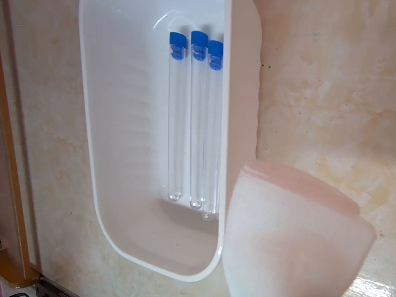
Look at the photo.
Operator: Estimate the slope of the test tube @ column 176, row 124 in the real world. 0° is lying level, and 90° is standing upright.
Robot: 0°
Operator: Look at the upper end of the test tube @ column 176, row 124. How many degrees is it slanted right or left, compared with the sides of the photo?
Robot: 1° right
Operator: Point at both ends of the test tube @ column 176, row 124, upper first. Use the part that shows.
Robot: column 178, row 32 and column 175, row 201
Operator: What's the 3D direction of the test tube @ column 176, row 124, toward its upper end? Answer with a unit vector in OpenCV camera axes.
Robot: (0.07, -1.00, -0.07)
